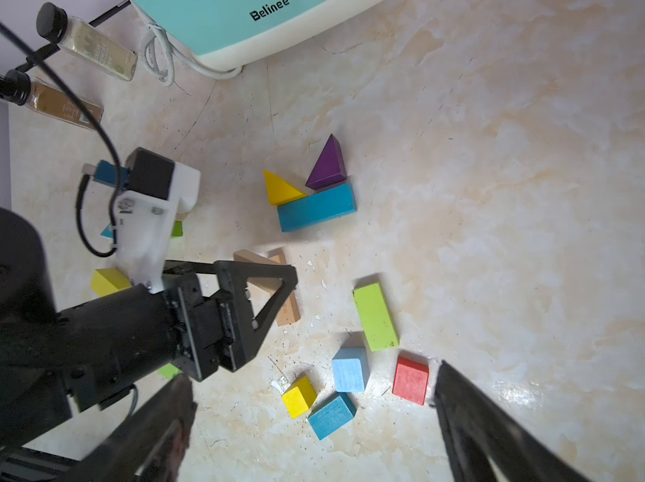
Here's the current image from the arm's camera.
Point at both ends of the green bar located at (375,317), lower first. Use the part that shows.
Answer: (385,350) and (365,286)
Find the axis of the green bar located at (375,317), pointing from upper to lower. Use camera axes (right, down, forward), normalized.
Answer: (0.29, 0.95, -0.13)
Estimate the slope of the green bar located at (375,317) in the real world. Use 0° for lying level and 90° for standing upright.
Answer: 0 degrees
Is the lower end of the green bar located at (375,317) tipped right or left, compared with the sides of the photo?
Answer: Right
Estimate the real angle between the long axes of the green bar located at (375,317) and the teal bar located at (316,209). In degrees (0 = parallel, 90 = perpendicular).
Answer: 88 degrees
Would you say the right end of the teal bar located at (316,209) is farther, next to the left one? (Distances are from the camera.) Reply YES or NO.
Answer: NO
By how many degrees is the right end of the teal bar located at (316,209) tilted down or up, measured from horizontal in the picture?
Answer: 20 degrees up
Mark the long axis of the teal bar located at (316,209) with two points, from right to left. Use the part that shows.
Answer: (353,195) and (279,223)
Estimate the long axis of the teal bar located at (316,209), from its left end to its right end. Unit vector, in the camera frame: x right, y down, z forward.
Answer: (0.91, -0.28, -0.32)
